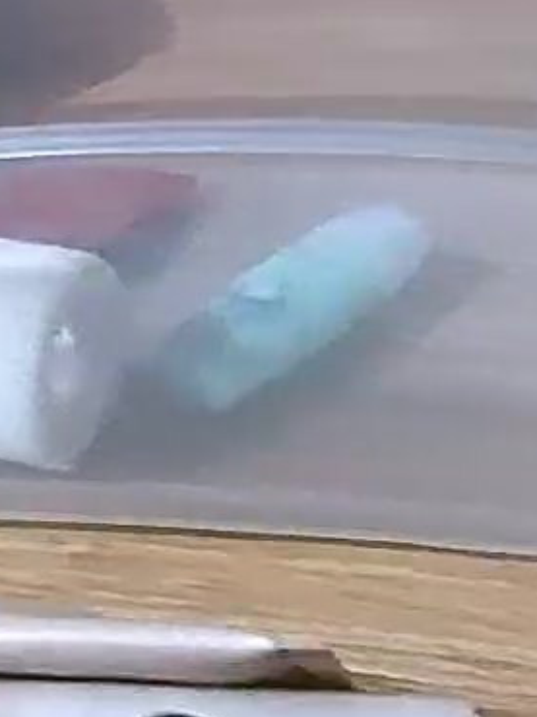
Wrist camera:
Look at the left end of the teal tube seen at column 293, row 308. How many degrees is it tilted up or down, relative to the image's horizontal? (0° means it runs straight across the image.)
35 degrees down.
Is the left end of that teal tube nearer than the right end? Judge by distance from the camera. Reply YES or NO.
NO
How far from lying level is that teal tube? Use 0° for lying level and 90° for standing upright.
39 degrees.
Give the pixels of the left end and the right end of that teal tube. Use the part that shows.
column 168, row 397 and column 419, row 222
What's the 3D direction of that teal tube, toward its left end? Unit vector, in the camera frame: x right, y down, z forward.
(-0.71, 0.50, 0.49)
